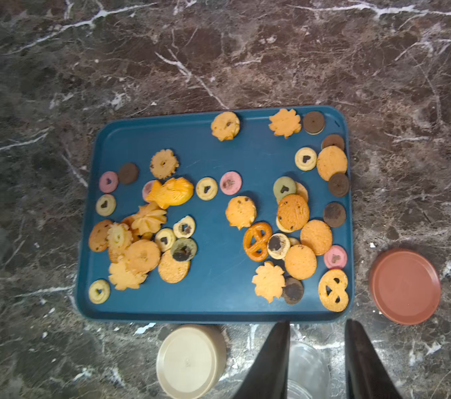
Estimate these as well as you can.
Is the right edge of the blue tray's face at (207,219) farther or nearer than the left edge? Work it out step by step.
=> Normal (right, down, forward): (-0.44, -0.18, -0.88)
Result: nearer
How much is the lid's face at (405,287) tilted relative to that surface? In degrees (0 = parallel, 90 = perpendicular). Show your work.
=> Normal (right, down, forward): (-0.47, -0.19, -0.86)
Other normal: (-0.44, -0.18, -0.88)
Result: 2°
